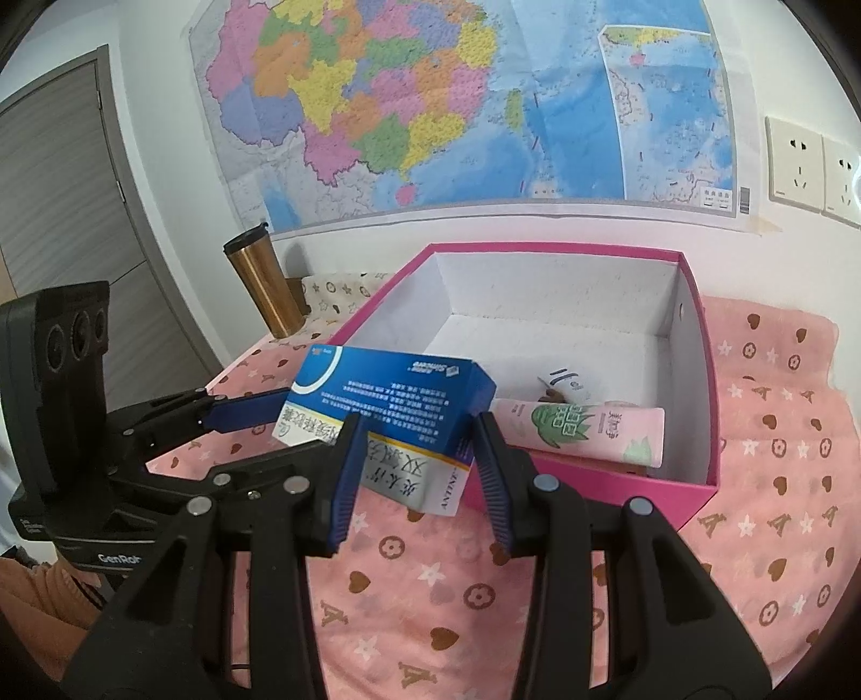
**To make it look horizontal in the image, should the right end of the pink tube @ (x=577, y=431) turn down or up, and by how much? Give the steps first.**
Ends: right (x=665, y=439); left (x=488, y=420)
Result: Turn it up by 6 deg

